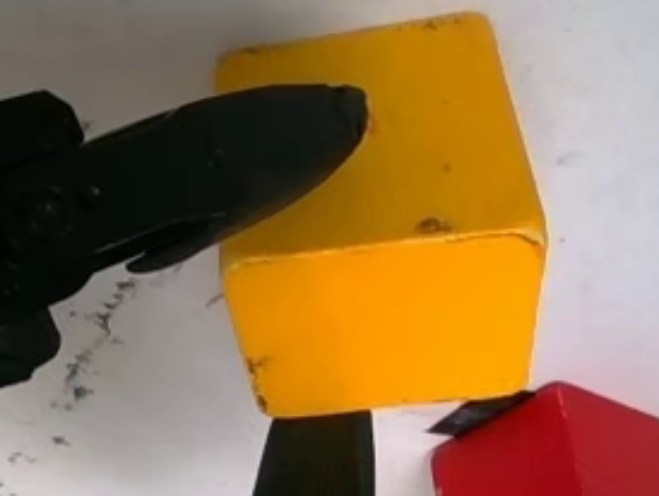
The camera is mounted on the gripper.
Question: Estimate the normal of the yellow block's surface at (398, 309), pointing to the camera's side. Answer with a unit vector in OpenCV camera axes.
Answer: [0.12, 0.73, -0.68]

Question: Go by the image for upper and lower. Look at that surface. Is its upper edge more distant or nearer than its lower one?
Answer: Nearer

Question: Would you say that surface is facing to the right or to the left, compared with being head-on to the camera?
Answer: To the right

